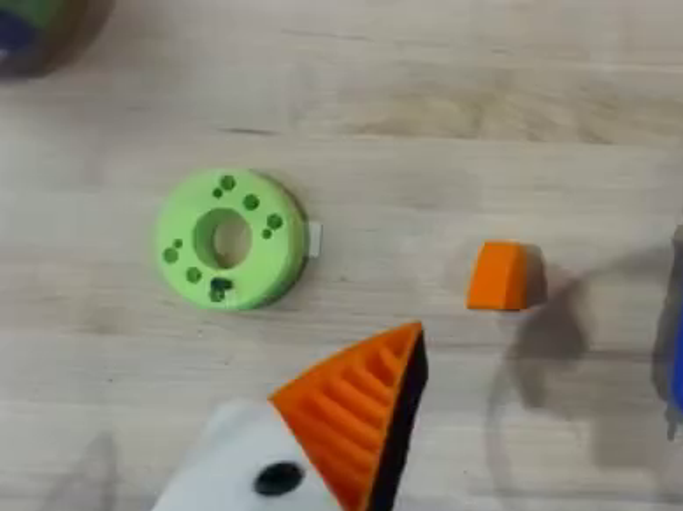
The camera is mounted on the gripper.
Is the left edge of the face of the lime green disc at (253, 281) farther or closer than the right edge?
farther
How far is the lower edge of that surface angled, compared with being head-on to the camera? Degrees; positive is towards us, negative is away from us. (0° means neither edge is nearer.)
4
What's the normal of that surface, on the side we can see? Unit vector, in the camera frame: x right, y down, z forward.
x=-0.38, y=-0.10, z=-0.92
